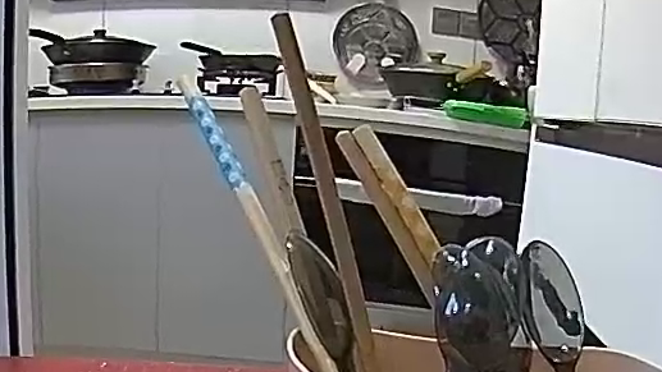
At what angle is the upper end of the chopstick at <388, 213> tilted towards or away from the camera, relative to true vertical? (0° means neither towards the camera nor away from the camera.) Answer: 21° away
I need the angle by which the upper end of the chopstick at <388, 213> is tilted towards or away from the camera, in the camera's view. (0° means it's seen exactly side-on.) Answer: 12° away
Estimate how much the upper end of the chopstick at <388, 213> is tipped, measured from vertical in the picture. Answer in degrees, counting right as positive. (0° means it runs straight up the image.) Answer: -29
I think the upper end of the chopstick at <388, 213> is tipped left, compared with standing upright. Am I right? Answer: Yep
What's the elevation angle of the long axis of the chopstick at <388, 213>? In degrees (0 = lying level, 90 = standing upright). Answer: 51°
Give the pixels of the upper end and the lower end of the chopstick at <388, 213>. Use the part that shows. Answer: <341, 132> and <433, 295>
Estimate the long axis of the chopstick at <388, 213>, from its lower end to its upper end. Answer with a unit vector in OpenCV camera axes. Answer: [-0.46, -0.85, 0.27]
